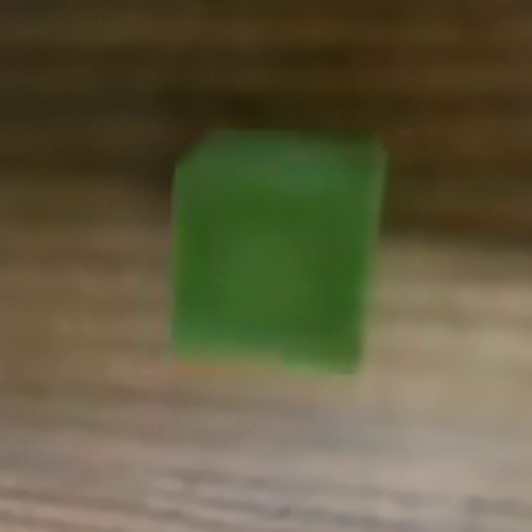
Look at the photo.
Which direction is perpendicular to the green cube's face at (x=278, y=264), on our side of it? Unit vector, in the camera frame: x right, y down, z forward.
[-0.13, 0.20, -0.97]
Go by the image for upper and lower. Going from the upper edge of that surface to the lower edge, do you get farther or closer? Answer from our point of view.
farther
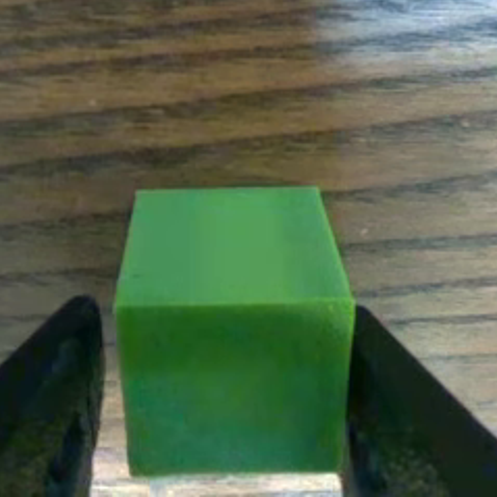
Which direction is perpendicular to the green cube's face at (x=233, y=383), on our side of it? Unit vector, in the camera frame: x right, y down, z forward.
[0.07, 0.44, -0.90]
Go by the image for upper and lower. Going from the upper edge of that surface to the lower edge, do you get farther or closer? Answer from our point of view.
farther
